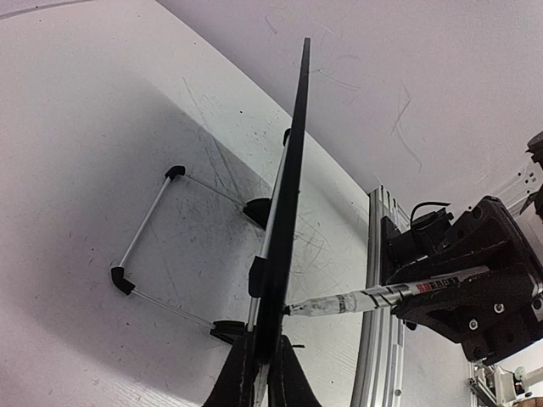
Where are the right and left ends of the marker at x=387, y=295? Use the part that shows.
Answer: x=488, y=268 and x=285, y=312
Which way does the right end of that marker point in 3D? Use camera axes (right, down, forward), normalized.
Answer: x=0.99, y=-0.08, z=0.10
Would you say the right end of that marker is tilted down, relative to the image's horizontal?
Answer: No.
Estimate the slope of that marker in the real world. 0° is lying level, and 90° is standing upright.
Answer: 37 degrees.
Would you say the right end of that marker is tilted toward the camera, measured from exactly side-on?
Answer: No.
